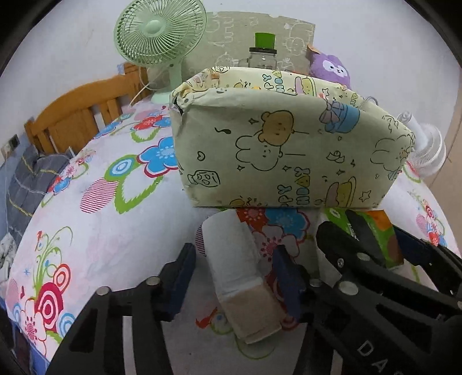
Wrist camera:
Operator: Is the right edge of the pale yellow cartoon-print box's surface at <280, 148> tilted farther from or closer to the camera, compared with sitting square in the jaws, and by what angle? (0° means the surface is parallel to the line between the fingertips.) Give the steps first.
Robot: Normal (right, down, forward): (0.01, 0.71, -0.70)
Line between the fingertips: (1.00, 0.01, 0.00)
Result: 1° farther from the camera.
